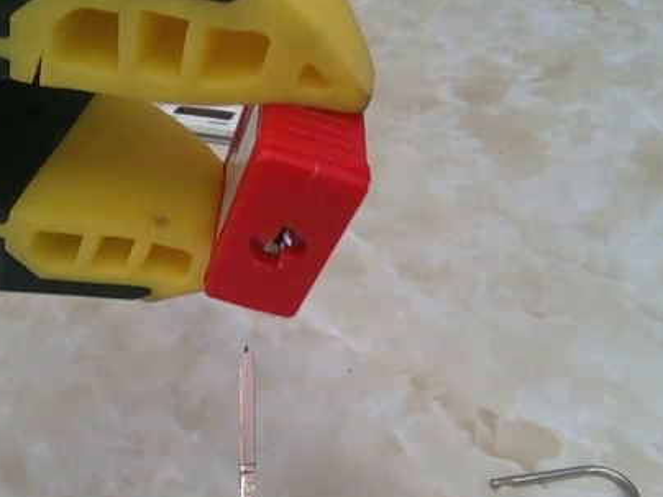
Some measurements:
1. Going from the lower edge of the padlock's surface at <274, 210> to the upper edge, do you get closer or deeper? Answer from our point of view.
closer
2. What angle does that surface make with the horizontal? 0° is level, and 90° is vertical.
85 degrees
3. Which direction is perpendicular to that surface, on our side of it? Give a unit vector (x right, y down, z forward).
x=0.00, y=0.67, z=-0.74
